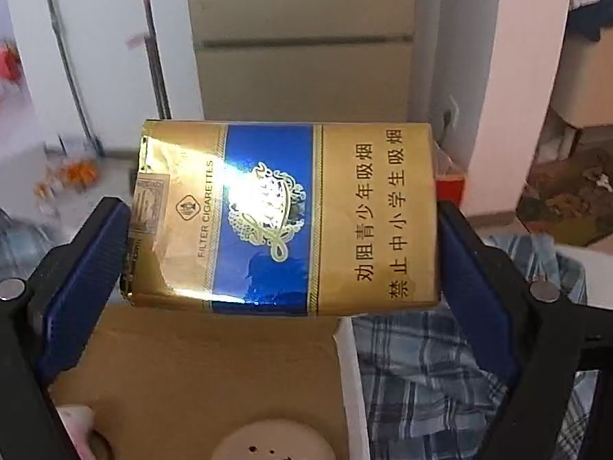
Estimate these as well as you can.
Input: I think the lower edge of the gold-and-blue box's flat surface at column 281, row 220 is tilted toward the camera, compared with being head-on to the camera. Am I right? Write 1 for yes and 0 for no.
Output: 1
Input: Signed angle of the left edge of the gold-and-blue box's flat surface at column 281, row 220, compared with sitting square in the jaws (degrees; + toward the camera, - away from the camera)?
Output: -7
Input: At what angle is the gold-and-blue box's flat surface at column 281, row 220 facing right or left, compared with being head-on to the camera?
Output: 6° left
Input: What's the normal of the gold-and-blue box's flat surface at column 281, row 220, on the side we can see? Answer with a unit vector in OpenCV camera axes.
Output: (-0.05, -0.16, -0.99)
